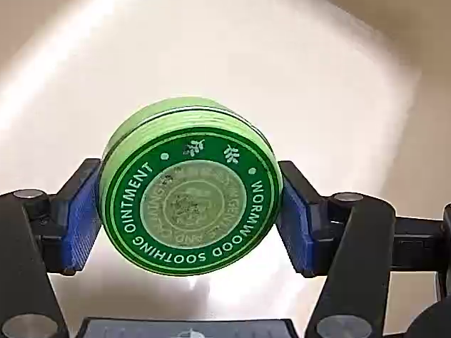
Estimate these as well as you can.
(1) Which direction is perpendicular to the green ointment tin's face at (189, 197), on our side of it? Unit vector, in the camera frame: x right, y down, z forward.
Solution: (0.19, 0.53, -0.83)
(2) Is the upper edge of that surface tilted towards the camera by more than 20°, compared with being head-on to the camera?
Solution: yes
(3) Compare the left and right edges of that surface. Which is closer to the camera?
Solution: the left edge
